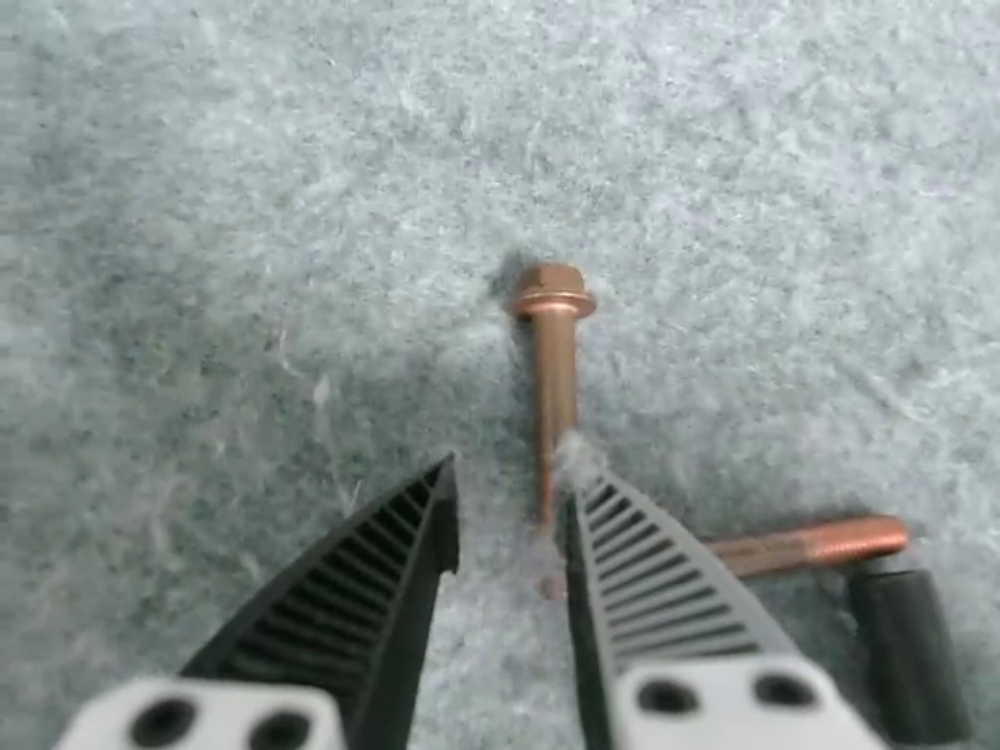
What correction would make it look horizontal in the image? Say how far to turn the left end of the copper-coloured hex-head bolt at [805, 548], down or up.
Turn it up by 9°
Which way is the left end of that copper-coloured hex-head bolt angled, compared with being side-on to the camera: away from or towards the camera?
Towards the camera
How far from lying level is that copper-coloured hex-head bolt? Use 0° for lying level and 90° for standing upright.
3°
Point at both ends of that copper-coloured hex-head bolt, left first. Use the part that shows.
[711, 563] and [907, 531]
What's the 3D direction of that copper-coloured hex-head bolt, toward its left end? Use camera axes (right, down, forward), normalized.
(-0.98, 0.11, -0.16)
